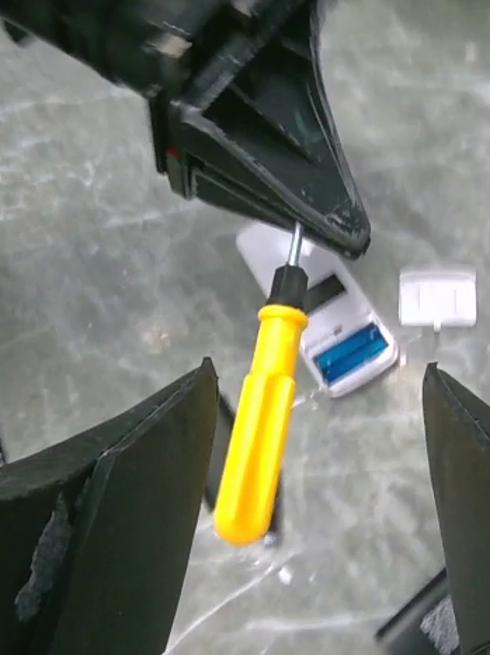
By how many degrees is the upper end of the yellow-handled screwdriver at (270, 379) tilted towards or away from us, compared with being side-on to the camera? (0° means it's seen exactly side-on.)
Away by 14°
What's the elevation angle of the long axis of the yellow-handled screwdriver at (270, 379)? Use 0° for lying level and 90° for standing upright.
0°
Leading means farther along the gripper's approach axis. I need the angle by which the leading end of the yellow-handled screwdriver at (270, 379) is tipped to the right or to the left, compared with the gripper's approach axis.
Right by 8°
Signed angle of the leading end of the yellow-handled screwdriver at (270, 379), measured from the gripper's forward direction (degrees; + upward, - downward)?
19
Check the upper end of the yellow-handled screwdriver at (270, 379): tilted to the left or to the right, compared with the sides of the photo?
Right
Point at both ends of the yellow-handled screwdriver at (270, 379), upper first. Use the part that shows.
(300, 224) and (239, 545)
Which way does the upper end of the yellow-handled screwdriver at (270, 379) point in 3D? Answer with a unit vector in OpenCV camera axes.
[0.20, -0.93, 0.30]
